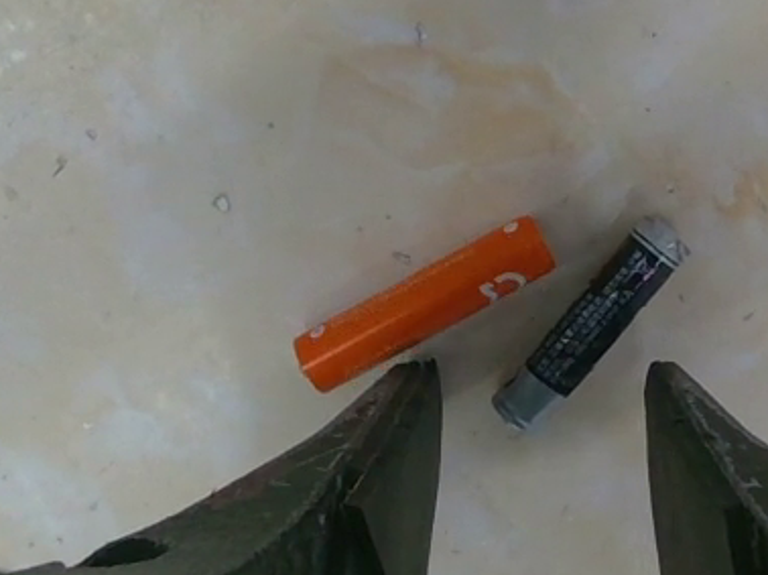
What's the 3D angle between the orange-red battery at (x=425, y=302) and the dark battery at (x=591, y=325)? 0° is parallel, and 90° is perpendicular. 21 degrees
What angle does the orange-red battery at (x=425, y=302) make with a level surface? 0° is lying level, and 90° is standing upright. 2 degrees
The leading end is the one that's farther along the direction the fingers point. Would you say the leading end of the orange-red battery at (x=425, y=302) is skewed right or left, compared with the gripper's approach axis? Right
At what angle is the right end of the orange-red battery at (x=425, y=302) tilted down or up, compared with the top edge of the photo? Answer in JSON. {"direction": "up", "degrees": 30}
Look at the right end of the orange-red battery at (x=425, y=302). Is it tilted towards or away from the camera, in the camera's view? Towards
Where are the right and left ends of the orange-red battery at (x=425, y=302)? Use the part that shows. (x=542, y=234) and (x=303, y=372)
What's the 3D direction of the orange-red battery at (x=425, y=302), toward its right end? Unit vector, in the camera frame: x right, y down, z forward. (0.85, -0.50, -0.19)
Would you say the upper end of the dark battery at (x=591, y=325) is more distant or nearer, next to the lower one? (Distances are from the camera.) Nearer
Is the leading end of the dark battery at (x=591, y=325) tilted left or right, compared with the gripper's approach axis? Right
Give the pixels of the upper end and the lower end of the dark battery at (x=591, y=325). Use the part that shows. (x=674, y=229) and (x=507, y=422)
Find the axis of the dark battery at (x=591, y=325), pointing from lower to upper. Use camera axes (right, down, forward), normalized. (0.60, -0.75, -0.28)
